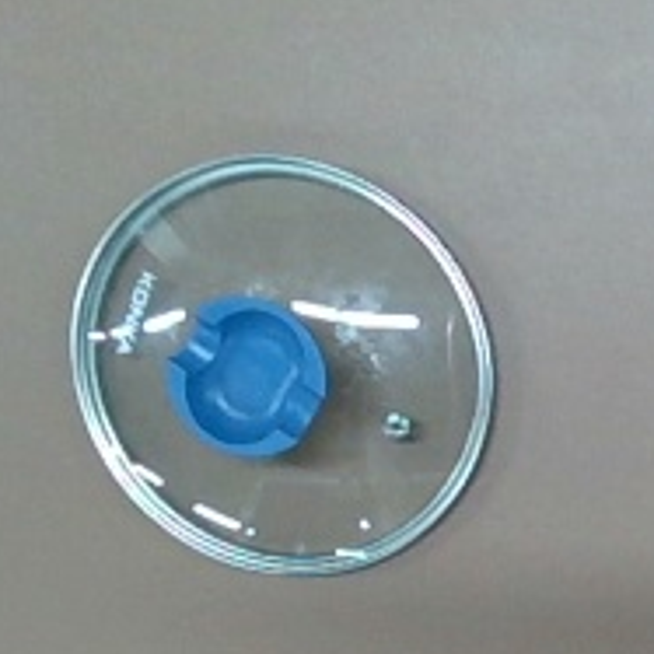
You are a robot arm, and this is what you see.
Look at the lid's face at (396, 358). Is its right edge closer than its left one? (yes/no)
Yes.
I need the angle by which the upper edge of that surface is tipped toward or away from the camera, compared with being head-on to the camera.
Toward by 3°.
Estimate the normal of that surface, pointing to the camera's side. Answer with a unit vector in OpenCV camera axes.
[-0.30, 0.03, -0.95]
